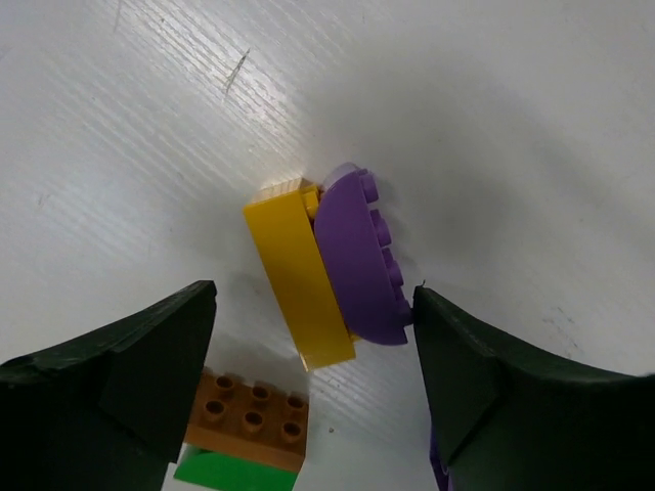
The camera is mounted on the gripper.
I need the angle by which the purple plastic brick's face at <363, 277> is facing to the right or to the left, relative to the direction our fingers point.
0°
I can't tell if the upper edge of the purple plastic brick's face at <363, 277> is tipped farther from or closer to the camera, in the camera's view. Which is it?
closer
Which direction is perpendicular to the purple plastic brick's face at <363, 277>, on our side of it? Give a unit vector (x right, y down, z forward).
(0.00, 0.29, -0.96)
